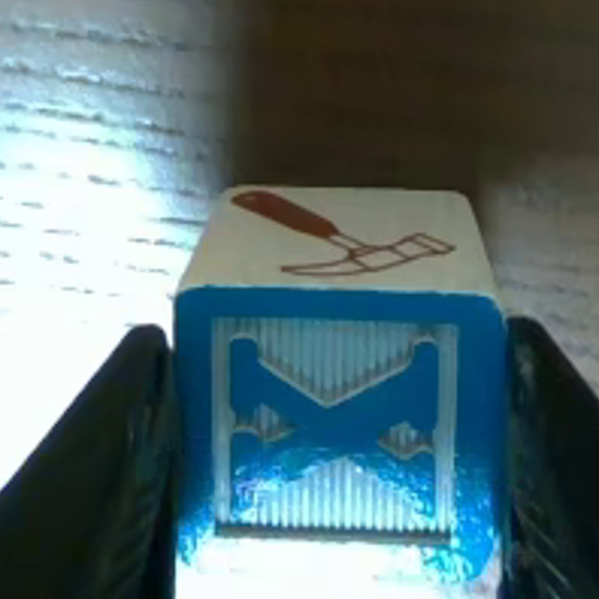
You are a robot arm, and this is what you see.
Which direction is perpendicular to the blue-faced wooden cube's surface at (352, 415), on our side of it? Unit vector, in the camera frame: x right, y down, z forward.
(-0.05, 0.19, -0.98)
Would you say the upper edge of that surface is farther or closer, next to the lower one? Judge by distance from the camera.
closer
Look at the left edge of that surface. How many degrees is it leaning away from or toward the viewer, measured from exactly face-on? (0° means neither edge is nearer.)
0°
